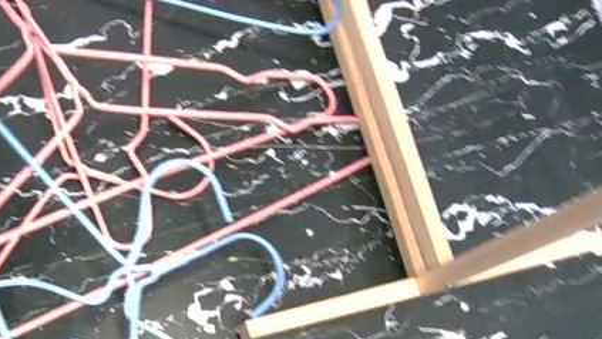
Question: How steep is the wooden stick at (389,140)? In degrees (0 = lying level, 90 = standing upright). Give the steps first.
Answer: Ends: upper (341,1); lower (433,269)
Axis, lower to upper (right, down, forward): [-0.31, -0.89, 0.33]
Up: [0.29, -0.41, -0.87]
Result: 1°.

